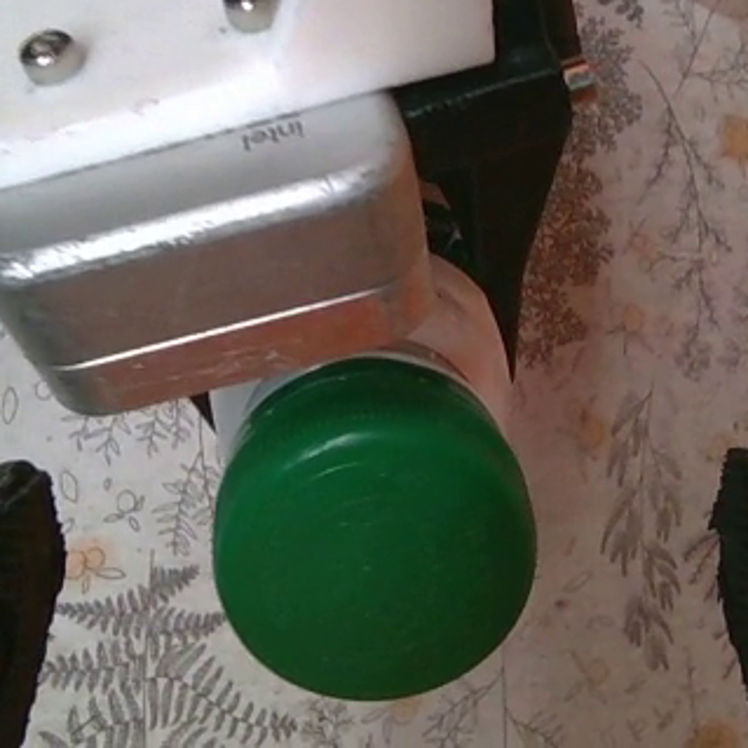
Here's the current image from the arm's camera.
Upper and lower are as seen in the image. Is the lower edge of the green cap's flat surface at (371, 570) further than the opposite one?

Yes.

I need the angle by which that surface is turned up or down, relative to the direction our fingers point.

Up by 10°.

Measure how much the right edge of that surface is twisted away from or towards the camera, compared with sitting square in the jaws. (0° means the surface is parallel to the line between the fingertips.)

Away from the camera by 2°.

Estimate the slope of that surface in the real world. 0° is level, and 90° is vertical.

27°.

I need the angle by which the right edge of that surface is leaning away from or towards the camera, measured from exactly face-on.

Away from the camera by 3°.

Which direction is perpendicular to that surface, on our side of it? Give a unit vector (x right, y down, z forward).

x=0.04, y=0.46, z=-0.89

